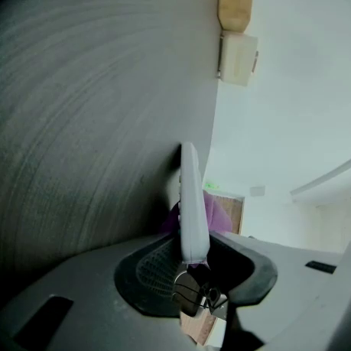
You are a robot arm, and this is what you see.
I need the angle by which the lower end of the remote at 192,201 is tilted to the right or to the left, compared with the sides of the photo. 3° to the right
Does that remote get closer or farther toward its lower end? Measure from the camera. closer
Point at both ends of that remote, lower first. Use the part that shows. 196,263 and 189,142
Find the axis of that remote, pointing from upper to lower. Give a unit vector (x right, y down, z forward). (-0.05, 0.72, -0.69)
